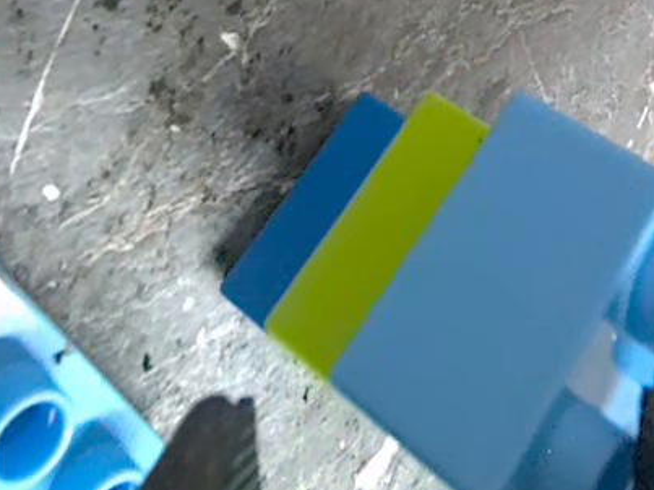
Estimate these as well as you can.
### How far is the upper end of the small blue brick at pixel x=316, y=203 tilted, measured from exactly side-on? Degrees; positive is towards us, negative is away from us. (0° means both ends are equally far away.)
-8

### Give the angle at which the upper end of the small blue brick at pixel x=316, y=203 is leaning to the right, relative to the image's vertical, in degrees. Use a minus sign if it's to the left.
35

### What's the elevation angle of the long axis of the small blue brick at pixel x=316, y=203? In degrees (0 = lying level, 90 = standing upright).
1 deg.

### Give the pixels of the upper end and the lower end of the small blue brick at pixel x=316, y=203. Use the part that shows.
x=387, y=102 and x=240, y=311

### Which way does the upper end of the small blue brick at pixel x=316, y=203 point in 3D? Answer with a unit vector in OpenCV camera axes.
x=0.60, y=-0.79, z=0.11

